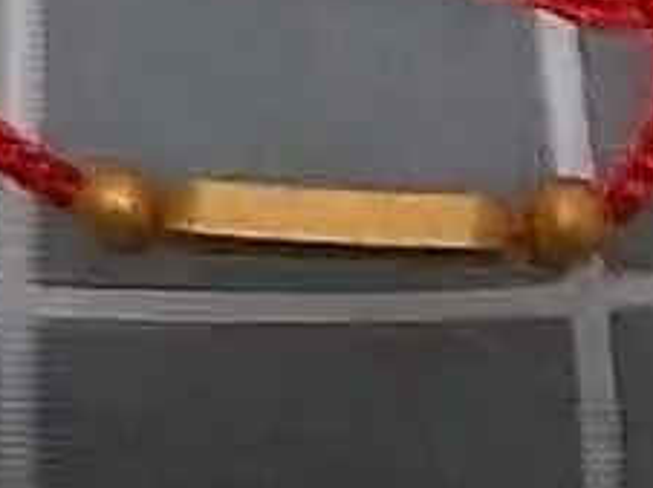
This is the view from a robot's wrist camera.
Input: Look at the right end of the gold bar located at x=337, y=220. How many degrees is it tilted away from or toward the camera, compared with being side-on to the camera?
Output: 3° away from the camera
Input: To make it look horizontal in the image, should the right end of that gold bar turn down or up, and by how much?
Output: turn it 3° up
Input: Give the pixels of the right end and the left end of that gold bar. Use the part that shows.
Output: x=515, y=227 and x=159, y=208
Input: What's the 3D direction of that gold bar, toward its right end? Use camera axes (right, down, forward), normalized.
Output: [1.00, 0.06, 0.05]
